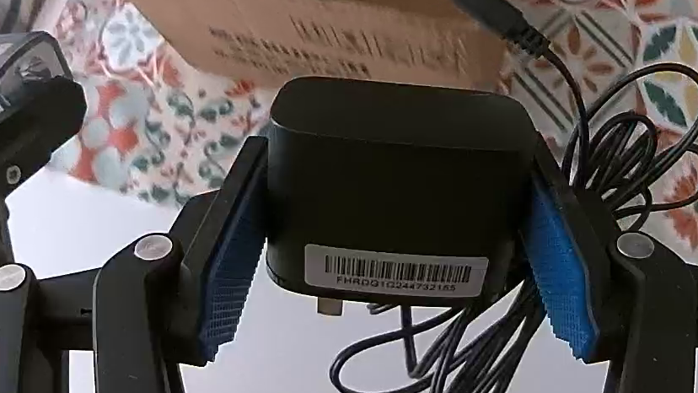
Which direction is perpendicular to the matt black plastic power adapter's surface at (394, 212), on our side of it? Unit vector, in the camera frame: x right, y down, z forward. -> x=-0.07, y=0.52, z=-0.85
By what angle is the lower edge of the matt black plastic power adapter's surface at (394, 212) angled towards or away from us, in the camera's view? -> away by 33 degrees
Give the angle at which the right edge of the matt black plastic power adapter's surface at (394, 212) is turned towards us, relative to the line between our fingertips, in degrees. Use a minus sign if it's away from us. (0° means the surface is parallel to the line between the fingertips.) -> 0
